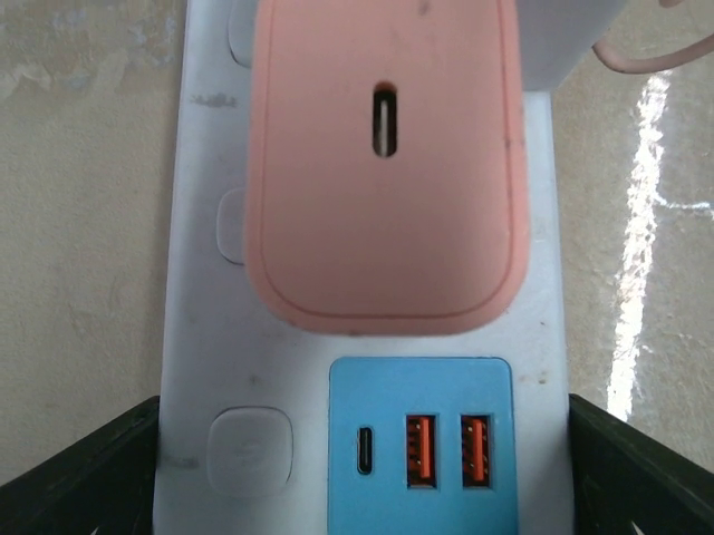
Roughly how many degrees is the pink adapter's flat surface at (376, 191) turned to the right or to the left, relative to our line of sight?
2 degrees to the left
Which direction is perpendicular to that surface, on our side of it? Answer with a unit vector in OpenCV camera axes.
(-0.08, -0.06, -1.00)
